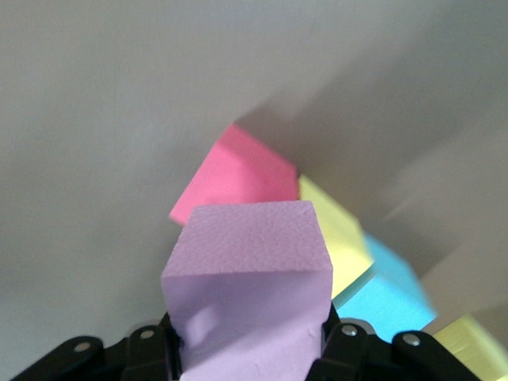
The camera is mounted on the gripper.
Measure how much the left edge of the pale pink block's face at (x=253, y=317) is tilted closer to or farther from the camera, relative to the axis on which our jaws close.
closer to the camera by 2 degrees

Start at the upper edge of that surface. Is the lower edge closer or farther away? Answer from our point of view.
farther away

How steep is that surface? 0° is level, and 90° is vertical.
6 degrees

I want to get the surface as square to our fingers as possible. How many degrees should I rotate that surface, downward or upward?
turn it upward by 11 degrees

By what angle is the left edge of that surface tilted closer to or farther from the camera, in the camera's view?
farther from the camera by 1 degree

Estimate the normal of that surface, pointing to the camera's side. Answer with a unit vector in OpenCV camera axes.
(-0.02, 0.34, -0.94)

